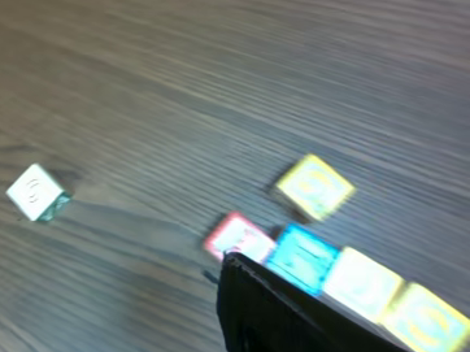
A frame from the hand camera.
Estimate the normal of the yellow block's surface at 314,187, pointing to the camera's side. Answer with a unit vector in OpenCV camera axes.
[0.09, -0.17, -0.98]

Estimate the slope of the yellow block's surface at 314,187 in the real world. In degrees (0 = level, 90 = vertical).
1°.

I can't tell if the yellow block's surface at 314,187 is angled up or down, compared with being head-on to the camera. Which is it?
Up.

